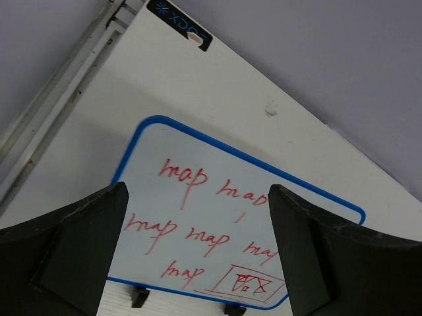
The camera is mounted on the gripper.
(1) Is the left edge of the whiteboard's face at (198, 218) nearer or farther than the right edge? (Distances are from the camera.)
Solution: nearer
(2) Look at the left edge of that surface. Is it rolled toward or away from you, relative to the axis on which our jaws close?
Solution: toward
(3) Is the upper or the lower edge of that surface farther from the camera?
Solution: lower
